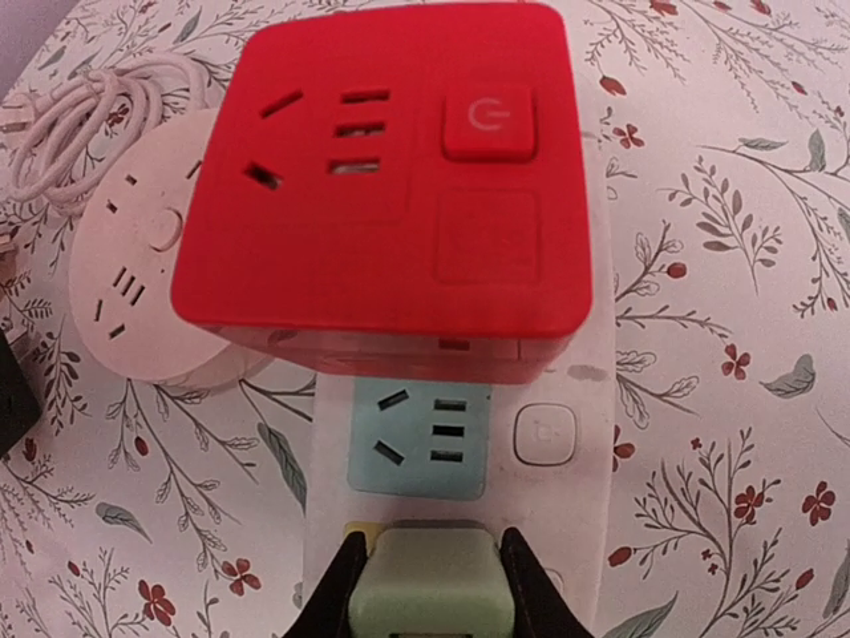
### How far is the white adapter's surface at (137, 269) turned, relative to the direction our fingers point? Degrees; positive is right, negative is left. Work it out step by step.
Normal (right, down, forward): x=-0.11, y=-0.21, z=-0.97
Fingers: x=0.00, y=-0.42, z=0.91
Result: -7

